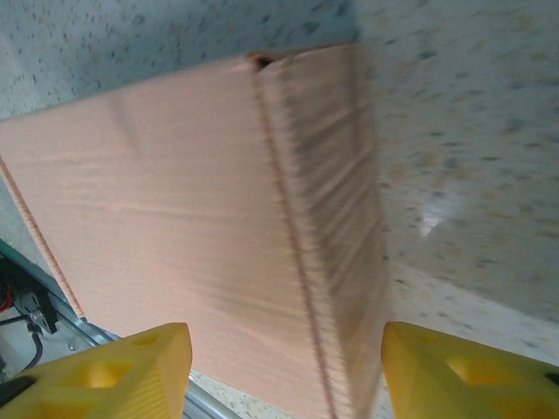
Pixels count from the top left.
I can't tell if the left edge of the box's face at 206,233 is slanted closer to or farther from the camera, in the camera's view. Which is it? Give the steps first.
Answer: Normal (right, down, forward): (-0.52, 0.42, -0.75)
Result: Farther from the camera.
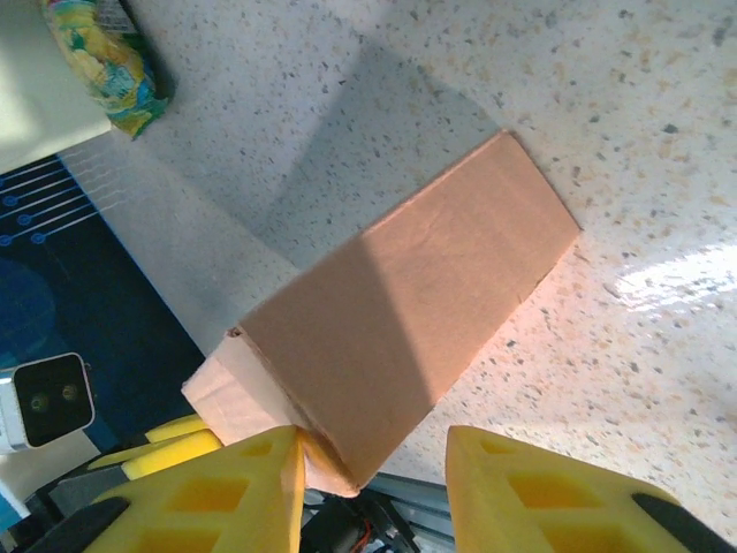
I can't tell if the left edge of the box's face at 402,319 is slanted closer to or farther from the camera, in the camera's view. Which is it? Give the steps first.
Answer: Normal (right, down, forward): (0.46, -0.22, -0.86)
Result: Closer to the camera.
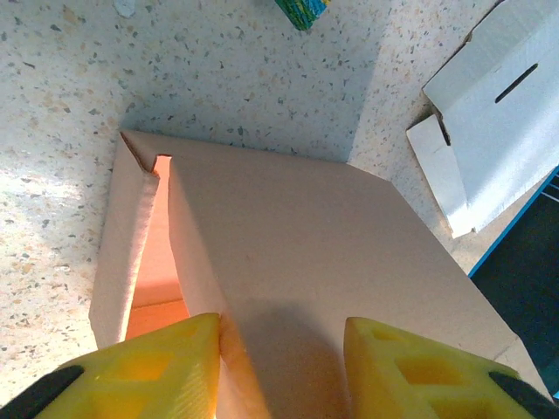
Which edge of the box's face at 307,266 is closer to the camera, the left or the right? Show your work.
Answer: Normal (right, down, forward): (0.44, -0.75, -0.50)
Result: The left edge.
